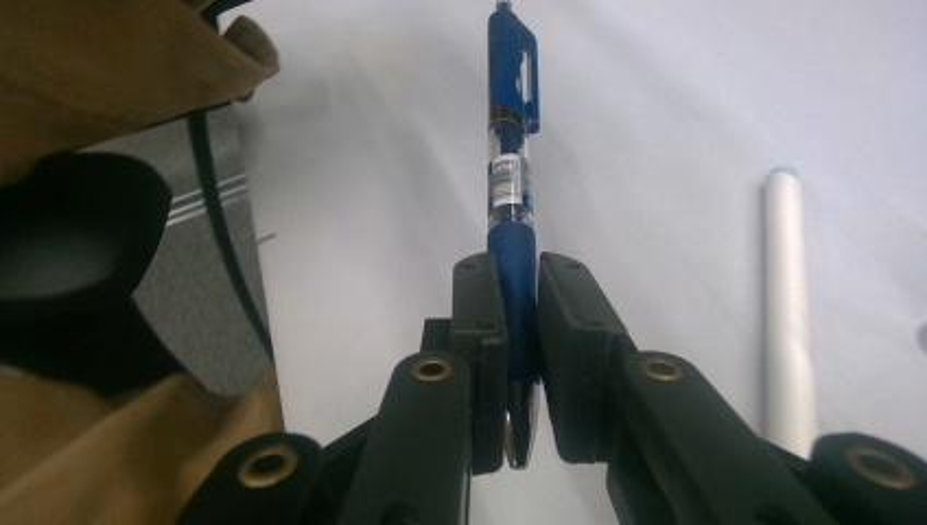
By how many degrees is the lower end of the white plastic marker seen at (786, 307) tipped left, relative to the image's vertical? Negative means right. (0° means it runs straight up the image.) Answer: -3
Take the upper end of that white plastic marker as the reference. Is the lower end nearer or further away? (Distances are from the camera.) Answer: Nearer.
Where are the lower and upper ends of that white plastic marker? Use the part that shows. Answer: (793, 454) and (779, 167)
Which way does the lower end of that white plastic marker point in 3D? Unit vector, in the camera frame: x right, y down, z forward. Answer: x=-0.29, y=0.82, z=-0.49
